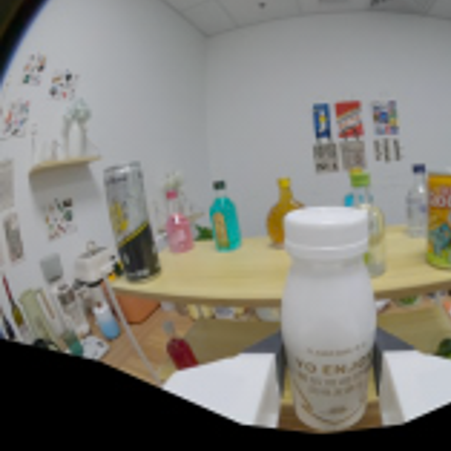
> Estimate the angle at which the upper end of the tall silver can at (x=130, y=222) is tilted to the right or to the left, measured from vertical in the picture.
12 degrees to the left
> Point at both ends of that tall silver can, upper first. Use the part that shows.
(x=121, y=164) and (x=146, y=279)
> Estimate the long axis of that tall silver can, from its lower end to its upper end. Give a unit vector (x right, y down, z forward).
x=-0.18, y=-0.96, z=-0.21
